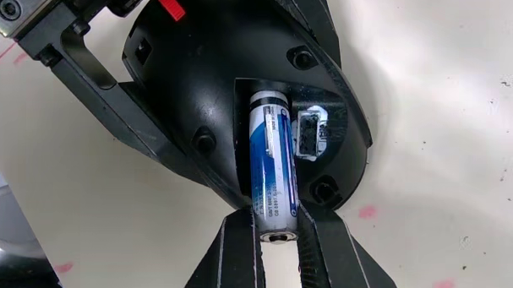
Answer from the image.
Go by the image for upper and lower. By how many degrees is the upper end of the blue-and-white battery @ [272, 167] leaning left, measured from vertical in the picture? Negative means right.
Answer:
2
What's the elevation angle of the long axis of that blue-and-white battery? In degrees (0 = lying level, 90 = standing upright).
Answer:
16°
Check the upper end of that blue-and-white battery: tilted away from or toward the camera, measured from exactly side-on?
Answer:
away from the camera
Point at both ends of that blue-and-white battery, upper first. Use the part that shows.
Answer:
[270, 90] and [275, 242]
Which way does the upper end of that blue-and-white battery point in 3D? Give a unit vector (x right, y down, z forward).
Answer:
x=-0.01, y=-0.86, z=0.51
